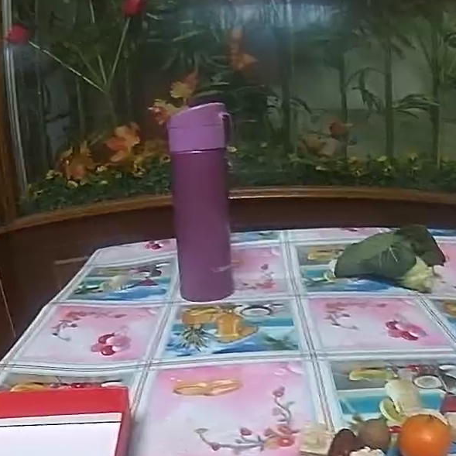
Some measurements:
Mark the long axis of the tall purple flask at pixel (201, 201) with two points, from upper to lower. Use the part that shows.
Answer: (197, 102) and (206, 302)
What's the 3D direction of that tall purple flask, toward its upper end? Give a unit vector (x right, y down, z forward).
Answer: x=-0.03, y=-0.97, z=-0.26
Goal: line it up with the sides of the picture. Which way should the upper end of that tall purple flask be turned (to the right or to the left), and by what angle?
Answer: turn it 3° to the right
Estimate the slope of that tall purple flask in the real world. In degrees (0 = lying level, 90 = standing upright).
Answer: 84°
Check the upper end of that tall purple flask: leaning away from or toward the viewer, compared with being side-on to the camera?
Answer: toward the viewer
